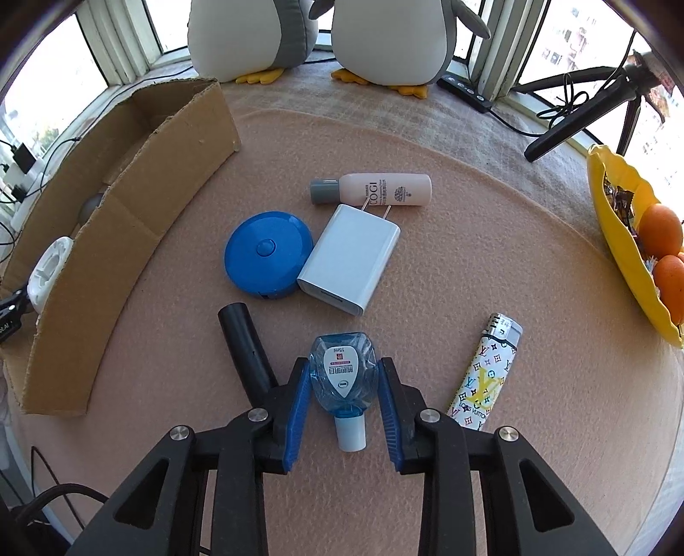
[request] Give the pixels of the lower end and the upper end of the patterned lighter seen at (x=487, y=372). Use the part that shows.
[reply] (x=461, y=426) and (x=509, y=316)
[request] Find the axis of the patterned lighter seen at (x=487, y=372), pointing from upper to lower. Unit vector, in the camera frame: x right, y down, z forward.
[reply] x=-0.53, y=0.79, z=-0.31
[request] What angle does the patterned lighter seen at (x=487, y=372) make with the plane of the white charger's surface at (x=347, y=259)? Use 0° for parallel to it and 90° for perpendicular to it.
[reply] 2 deg
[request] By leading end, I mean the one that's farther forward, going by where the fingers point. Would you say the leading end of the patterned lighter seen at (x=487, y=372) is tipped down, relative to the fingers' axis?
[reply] No
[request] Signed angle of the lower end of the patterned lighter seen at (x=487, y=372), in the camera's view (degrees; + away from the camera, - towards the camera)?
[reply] -16
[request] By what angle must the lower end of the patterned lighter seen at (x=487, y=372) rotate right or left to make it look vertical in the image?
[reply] Turn it 24 deg right
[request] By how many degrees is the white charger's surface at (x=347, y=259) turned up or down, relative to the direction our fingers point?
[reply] 31 deg up
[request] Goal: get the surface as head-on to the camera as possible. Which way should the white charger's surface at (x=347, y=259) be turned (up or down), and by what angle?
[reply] Turn it 24 deg down
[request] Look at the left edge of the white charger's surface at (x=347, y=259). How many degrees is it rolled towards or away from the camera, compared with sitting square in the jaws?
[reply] 0 deg
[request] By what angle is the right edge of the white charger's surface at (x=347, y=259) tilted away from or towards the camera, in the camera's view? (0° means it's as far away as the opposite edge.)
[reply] 1 deg away
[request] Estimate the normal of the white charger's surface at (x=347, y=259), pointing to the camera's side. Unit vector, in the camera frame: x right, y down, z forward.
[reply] x=0.00, y=-0.34, z=-0.94
